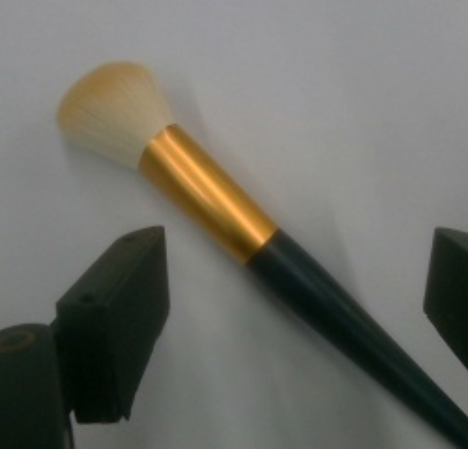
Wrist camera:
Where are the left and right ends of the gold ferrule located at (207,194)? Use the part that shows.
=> (152,140) and (260,246)
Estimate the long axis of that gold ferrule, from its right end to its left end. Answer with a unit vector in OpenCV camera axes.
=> [-0.71, -0.70, 0.06]
